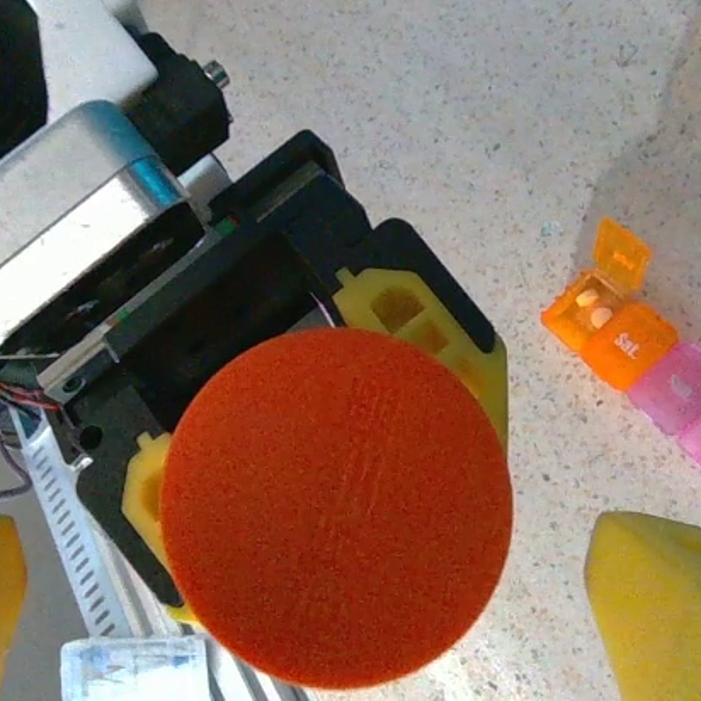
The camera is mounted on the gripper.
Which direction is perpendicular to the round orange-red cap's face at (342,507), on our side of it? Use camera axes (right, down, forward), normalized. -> (0.06, -0.13, -0.99)
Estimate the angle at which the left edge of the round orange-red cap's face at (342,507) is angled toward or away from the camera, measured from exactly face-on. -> Toward by 2 degrees.
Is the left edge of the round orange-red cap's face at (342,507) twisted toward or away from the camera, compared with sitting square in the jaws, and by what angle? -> Away by 1 degree.
